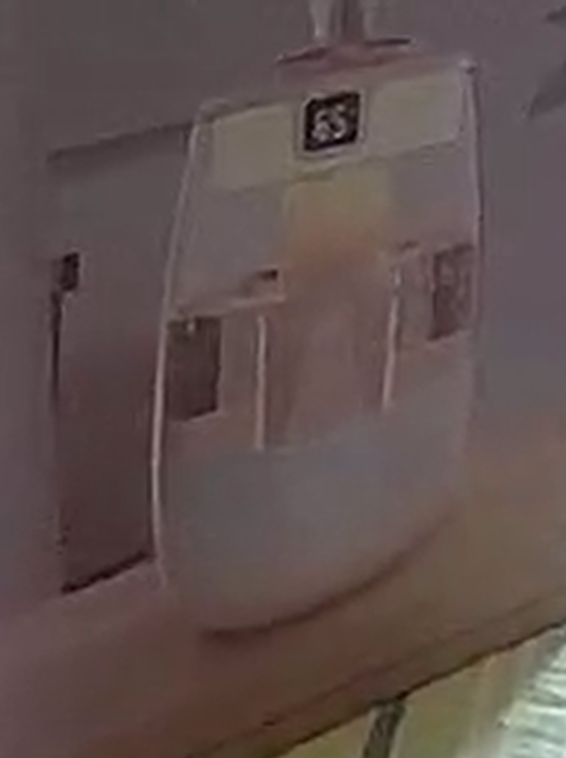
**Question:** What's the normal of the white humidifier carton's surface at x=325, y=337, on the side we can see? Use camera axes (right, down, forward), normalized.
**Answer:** (0.69, 0.30, -0.65)

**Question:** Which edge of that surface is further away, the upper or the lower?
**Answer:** lower

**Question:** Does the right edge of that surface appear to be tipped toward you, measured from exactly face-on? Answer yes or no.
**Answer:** no

